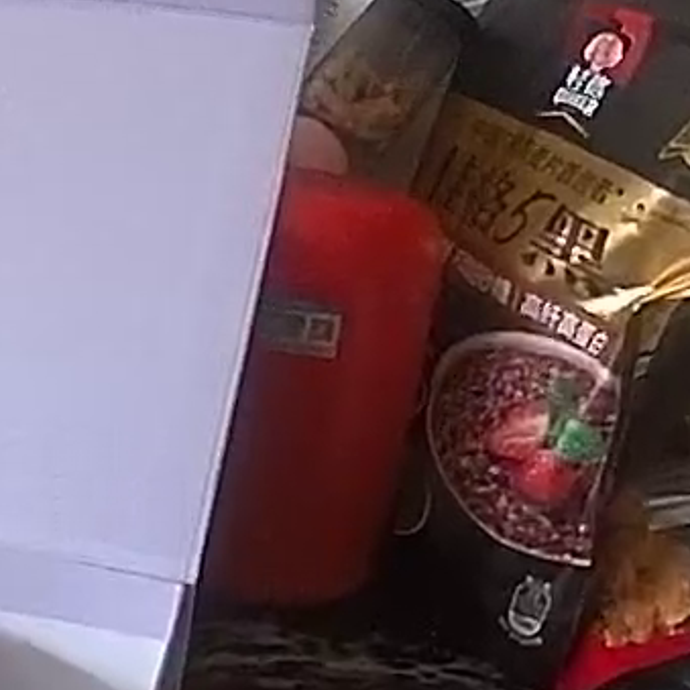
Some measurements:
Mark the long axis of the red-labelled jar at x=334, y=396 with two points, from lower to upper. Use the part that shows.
x=284, y=611 and x=379, y=183
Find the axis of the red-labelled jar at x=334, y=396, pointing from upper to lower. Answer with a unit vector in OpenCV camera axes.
x=-0.22, y=0.95, z=0.23
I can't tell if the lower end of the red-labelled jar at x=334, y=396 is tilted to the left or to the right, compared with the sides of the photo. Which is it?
left
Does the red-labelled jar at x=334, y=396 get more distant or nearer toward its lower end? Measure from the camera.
more distant
